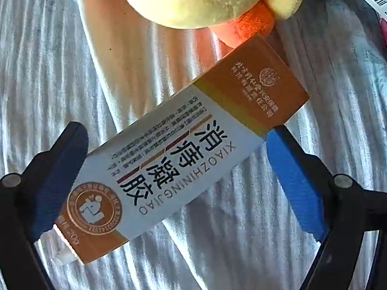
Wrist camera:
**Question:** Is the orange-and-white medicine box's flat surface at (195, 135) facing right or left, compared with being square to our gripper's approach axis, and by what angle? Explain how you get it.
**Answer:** Normal (right, down, forward): (0.16, 0.04, -0.99)
Fingers: (-0.08, -0.57, 0.82)
Result: 5° right

